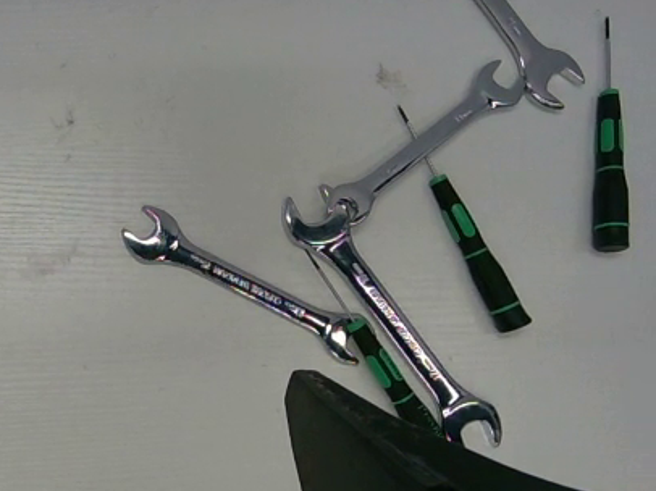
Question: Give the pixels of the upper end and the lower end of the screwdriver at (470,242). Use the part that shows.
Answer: (425,158) and (516,329)

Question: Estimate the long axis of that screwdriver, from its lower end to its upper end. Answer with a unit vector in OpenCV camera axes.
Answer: x=-0.43, y=-0.89, z=0.11

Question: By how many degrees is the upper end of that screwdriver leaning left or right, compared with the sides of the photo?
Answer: 28 deg left.

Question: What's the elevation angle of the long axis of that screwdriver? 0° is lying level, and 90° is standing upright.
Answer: 4 deg.

